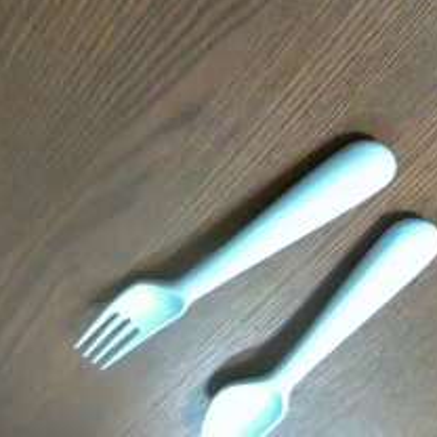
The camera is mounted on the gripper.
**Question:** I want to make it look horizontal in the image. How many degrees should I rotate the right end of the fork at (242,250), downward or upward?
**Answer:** Turn it 33° down

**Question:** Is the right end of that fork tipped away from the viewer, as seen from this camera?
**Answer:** No

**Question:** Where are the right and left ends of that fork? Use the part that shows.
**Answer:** (392,153) and (80,354)

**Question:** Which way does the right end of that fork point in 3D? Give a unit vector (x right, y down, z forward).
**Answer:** x=0.72, y=-0.47, z=-0.51

